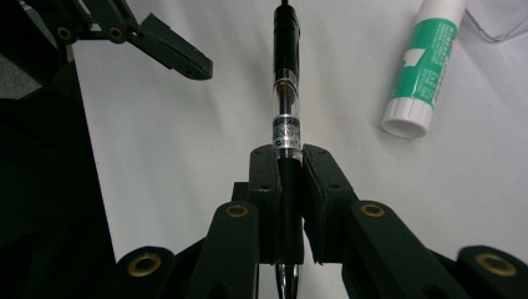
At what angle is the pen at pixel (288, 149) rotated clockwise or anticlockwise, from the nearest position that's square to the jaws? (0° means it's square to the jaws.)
0 degrees

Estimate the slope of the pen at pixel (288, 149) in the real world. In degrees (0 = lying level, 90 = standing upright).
3 degrees

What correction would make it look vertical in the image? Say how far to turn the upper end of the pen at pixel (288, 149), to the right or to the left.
Turn it right by 1 degree

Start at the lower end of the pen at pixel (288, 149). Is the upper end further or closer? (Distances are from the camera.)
Further

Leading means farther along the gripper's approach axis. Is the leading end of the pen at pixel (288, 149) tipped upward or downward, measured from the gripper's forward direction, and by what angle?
Up by 54 degrees

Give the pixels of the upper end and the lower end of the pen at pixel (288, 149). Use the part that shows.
(285, 0) and (291, 298)

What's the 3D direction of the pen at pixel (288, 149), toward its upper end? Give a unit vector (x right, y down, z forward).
x=0.01, y=-0.95, z=0.30

